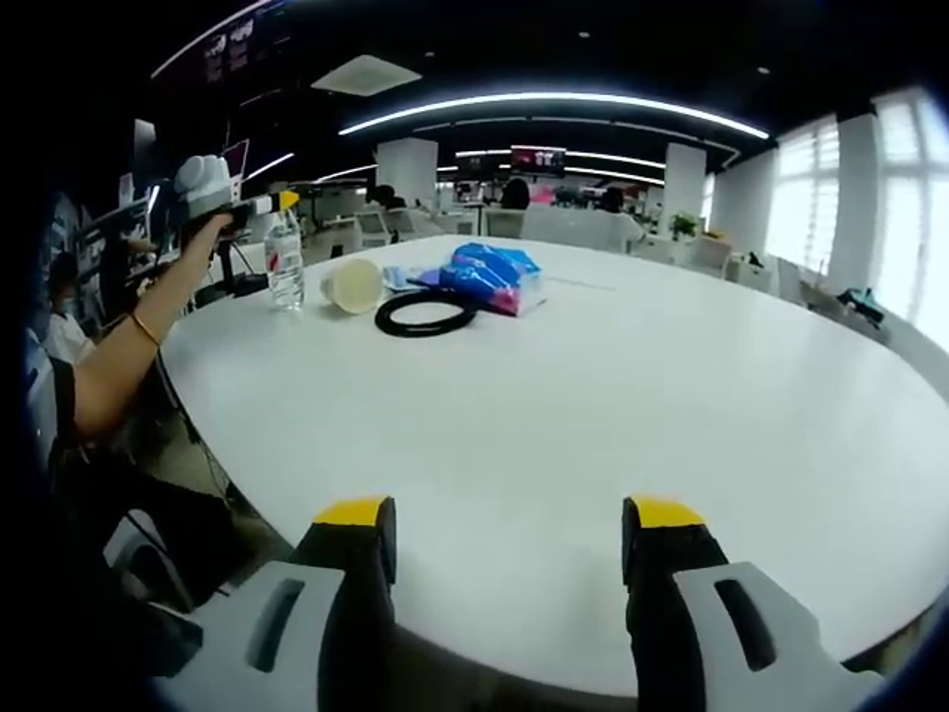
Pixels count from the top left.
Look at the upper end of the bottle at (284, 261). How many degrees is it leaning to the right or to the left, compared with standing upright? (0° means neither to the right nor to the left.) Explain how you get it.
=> Ends: upper (281, 211); lower (291, 310)
Axis, lower to upper (right, down, forward): (-0.07, -0.94, -0.34)
Up: (0.02, -0.88, -0.47)
Result: 0 degrees
